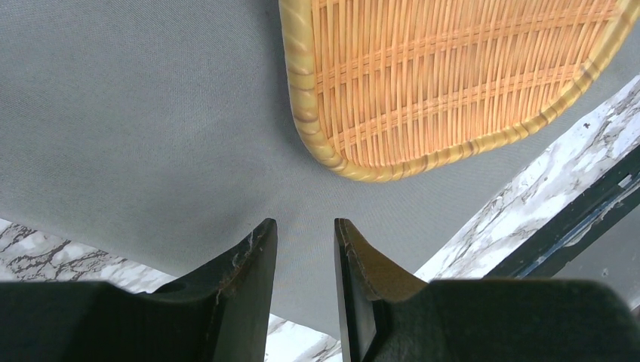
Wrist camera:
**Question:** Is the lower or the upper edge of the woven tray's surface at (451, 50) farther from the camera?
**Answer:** Lower

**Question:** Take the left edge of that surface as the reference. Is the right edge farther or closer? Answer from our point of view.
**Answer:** Farther

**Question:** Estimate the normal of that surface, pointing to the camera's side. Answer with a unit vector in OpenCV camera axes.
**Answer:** x=0.34, y=0.47, z=-0.82

